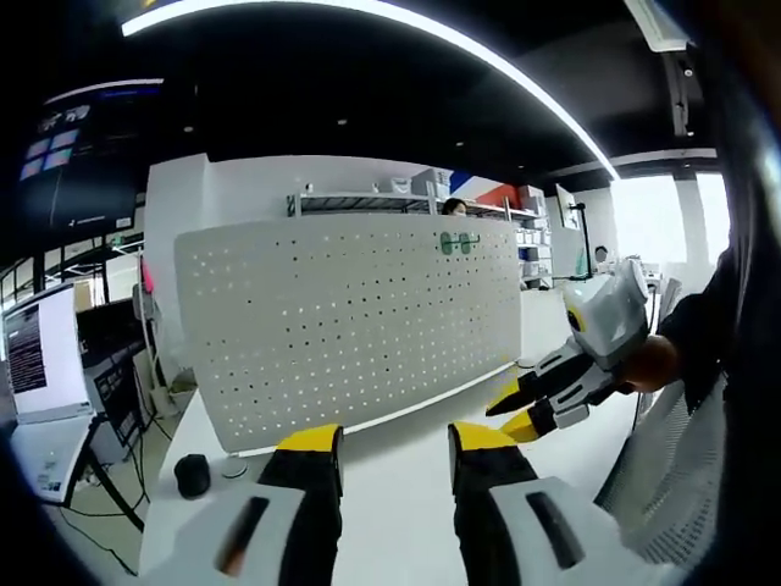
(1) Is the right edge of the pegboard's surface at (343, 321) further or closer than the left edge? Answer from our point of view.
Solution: Further.
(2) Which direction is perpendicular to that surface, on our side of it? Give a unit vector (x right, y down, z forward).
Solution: (0.45, 0.03, -0.89)
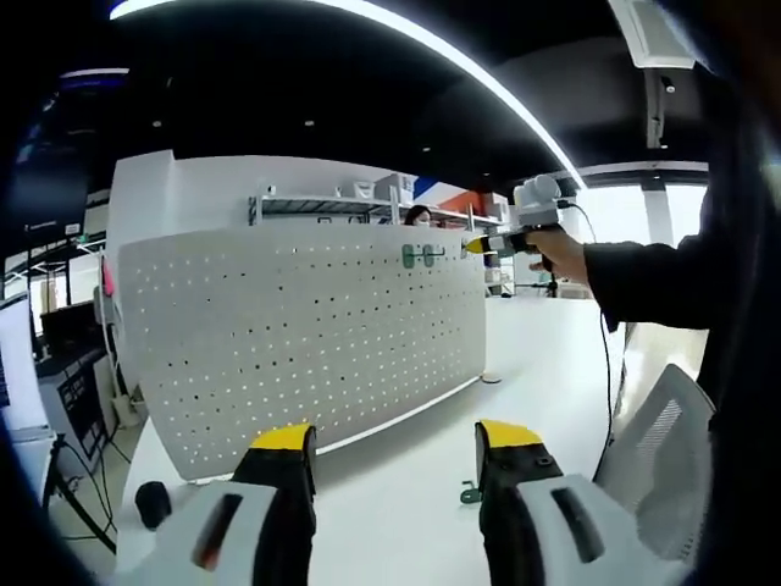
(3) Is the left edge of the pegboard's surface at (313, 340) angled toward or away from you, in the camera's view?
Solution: Toward me.
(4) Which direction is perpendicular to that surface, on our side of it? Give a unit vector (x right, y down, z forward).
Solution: (0.58, 0.03, -0.81)
